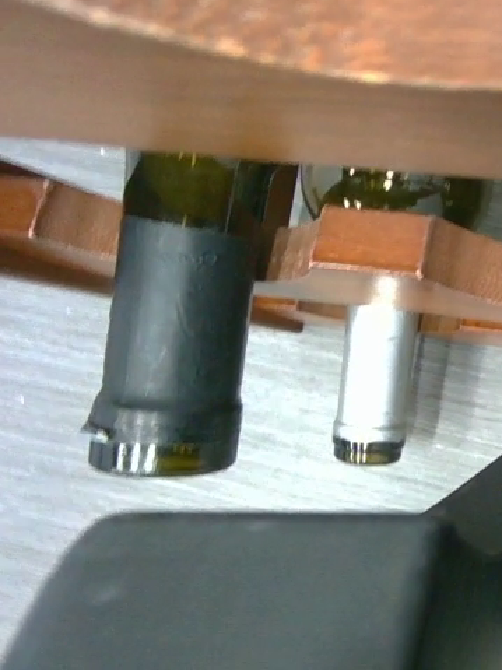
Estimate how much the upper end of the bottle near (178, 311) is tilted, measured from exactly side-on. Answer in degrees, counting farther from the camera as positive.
1

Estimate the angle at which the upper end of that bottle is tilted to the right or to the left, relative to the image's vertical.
right by 6 degrees

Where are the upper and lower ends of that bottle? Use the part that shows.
(194, 147) and (162, 475)

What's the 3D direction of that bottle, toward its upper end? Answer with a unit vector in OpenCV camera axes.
x=0.09, y=-1.00, z=-0.01

